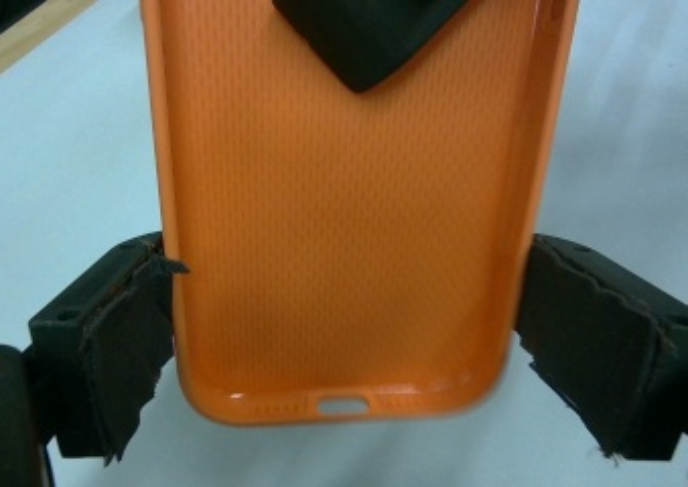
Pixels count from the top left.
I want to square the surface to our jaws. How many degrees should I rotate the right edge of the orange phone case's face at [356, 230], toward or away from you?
turn it 1° toward me
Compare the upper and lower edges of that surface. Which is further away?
lower
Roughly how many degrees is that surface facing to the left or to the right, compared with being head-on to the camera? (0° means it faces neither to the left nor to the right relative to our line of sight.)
7° right
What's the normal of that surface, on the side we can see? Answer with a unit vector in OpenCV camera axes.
[0.09, 0.24, -0.97]
